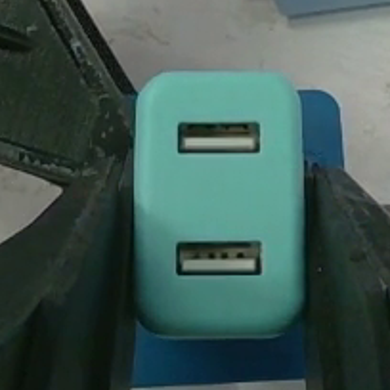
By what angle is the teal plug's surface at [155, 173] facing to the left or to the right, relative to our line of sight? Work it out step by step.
Normal (right, down, forward): (-0.01, -0.12, -0.99)
Result: left by 3 deg
